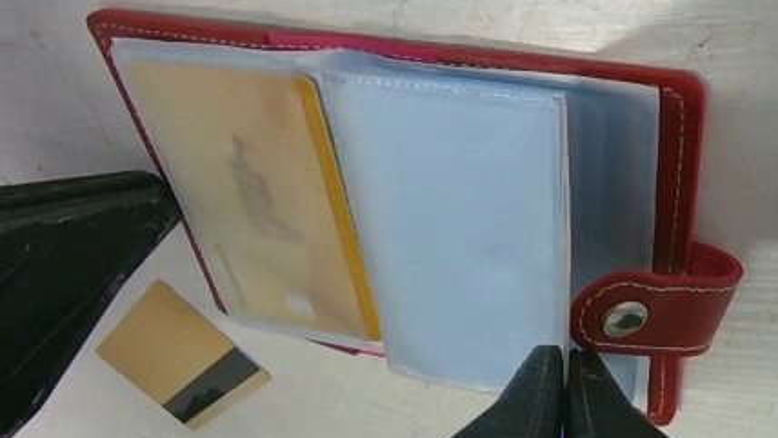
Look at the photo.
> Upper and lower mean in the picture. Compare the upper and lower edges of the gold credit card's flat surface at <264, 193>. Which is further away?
the lower edge
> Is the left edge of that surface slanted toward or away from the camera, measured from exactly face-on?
away from the camera
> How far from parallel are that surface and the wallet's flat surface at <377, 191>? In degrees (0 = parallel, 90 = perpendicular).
1 degree
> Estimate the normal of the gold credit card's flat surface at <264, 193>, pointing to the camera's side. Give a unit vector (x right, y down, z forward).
[-0.49, 0.55, -0.67]
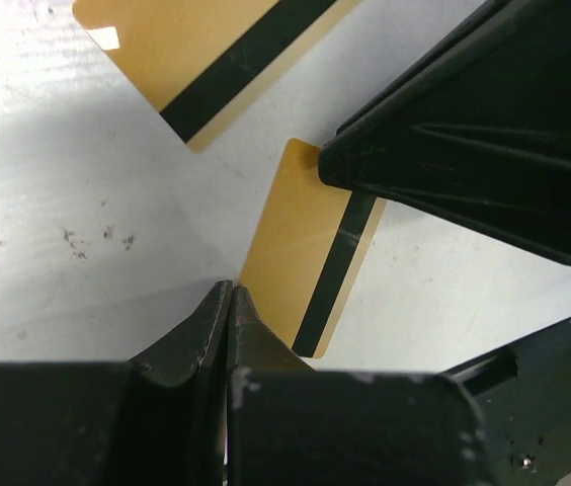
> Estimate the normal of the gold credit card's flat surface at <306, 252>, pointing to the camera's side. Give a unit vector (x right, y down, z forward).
[0.45, 0.30, -0.84]
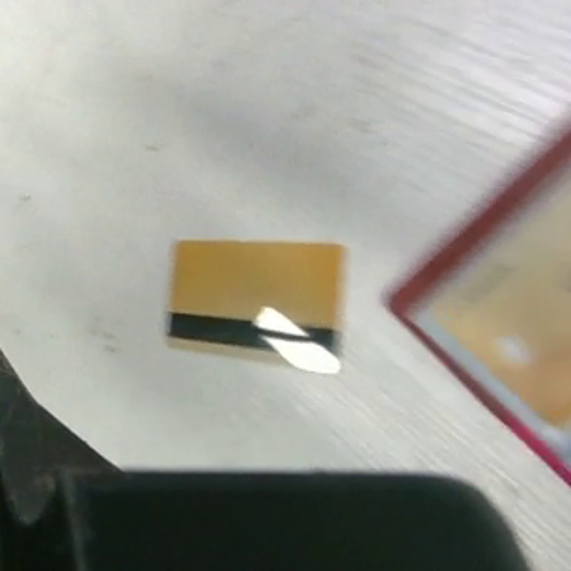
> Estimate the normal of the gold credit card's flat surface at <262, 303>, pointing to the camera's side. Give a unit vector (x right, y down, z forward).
[-0.48, -0.05, -0.88]
